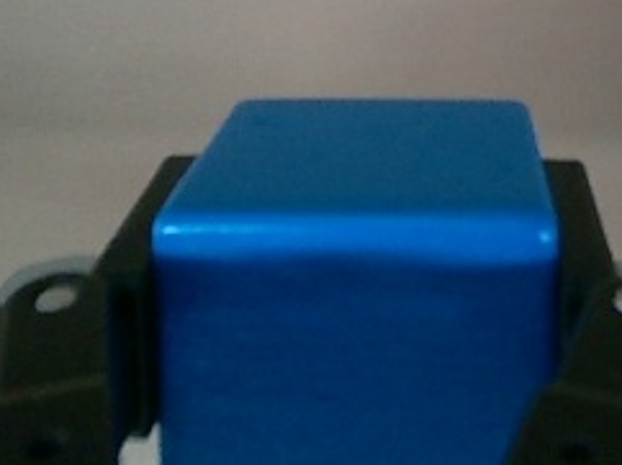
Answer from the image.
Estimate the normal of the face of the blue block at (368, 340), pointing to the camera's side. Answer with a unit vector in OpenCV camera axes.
[-0.12, 0.41, -0.90]
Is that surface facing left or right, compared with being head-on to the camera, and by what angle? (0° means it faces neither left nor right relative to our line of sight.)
left by 4 degrees
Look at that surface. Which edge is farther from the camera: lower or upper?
the lower edge
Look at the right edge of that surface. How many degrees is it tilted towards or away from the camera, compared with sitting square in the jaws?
0 degrees
